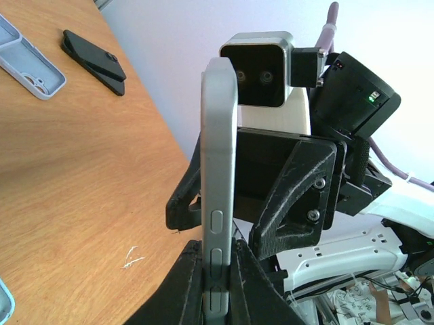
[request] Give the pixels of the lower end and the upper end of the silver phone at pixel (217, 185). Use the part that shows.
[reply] (216, 324) and (218, 57)
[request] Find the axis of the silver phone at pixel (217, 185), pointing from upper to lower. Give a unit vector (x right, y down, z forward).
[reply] (0.00, 0.92, 0.39)
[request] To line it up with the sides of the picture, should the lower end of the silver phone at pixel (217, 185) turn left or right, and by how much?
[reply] 0 degrees.
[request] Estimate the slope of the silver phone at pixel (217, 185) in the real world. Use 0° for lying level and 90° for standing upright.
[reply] 34 degrees.
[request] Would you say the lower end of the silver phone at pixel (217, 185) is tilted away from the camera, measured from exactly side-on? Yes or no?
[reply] Yes.
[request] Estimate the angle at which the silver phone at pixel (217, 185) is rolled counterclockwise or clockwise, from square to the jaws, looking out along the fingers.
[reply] 0 degrees.
